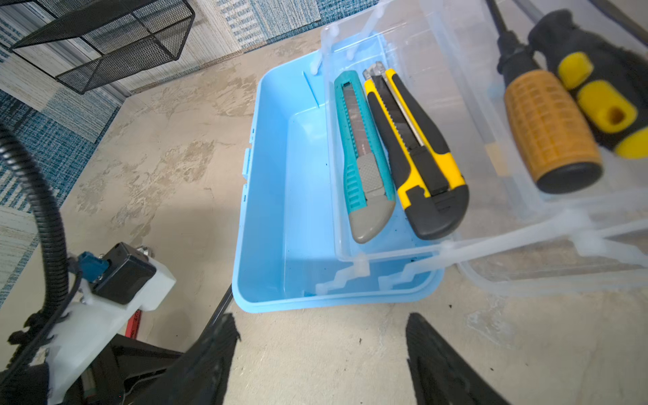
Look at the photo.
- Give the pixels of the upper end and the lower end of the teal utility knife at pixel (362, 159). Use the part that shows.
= (346, 70) and (377, 241)
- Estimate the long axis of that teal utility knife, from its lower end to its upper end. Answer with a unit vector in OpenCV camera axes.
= [-0.06, -0.86, 0.50]
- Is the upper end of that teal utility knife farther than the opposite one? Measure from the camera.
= Yes
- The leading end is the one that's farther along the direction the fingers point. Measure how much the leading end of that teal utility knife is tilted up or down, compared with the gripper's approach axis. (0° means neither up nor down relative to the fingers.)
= Up by 32°
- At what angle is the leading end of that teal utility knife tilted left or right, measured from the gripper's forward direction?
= Left by 3°
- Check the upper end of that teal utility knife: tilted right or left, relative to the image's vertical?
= Left
